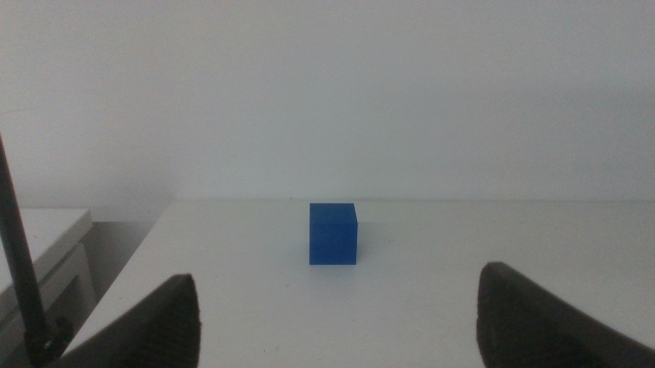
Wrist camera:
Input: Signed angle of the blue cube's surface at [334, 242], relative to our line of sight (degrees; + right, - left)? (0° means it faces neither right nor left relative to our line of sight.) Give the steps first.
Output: Normal (right, down, forward): [-0.02, 0.49, -0.87]
Result: -1
